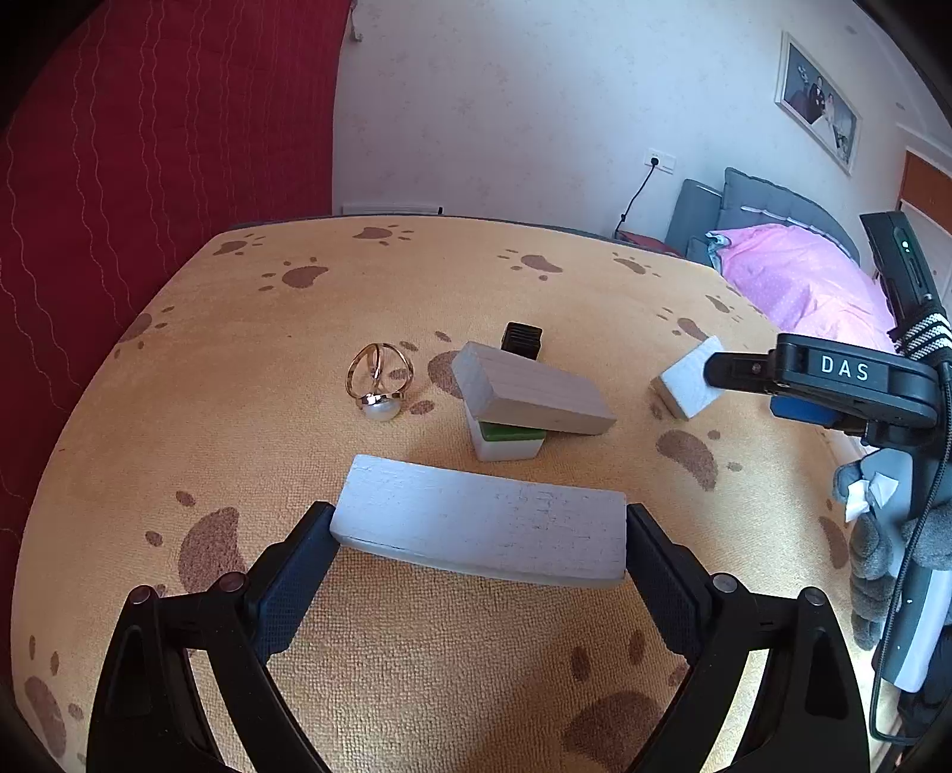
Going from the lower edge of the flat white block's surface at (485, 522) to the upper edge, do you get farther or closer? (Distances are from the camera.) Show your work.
Normal (right, down, forward): [0.00, -0.65, -0.76]
Result: farther

